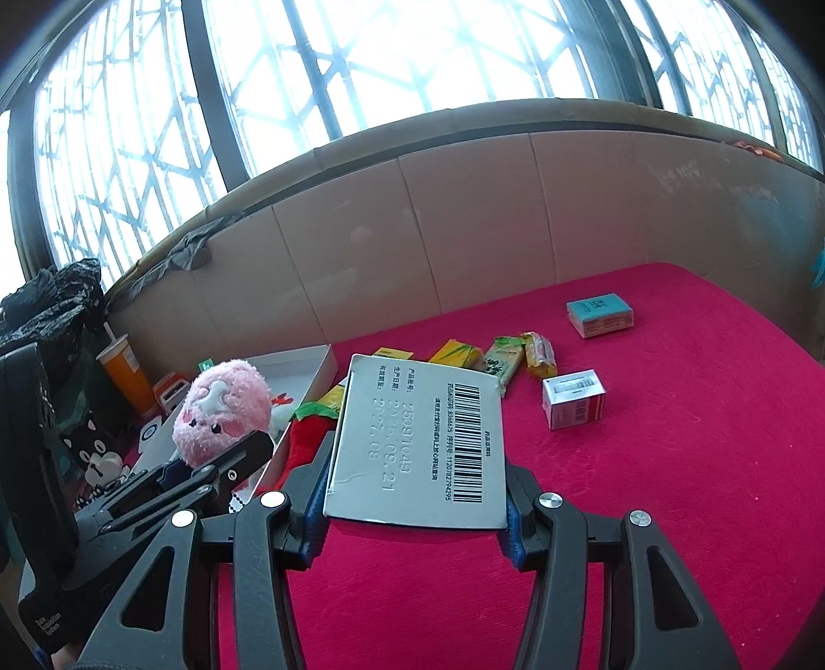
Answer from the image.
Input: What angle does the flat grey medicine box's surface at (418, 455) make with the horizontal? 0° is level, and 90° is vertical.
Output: 34 degrees
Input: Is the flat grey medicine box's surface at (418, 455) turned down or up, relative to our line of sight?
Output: Up
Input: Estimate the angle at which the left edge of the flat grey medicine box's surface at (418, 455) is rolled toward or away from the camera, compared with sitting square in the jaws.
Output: Toward by 7 degrees
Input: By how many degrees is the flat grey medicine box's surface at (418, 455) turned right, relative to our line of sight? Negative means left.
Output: 10
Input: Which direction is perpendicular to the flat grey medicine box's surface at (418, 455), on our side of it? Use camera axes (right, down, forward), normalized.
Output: (0.14, -0.62, -0.77)
